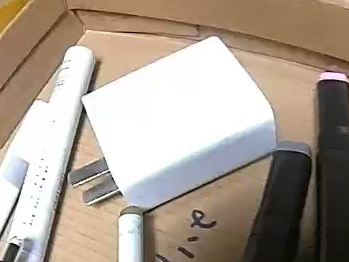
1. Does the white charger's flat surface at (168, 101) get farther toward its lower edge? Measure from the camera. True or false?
false
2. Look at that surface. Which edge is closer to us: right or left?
the right edge
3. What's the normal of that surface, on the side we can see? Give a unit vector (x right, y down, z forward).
x=-0.20, y=-0.53, z=-0.82
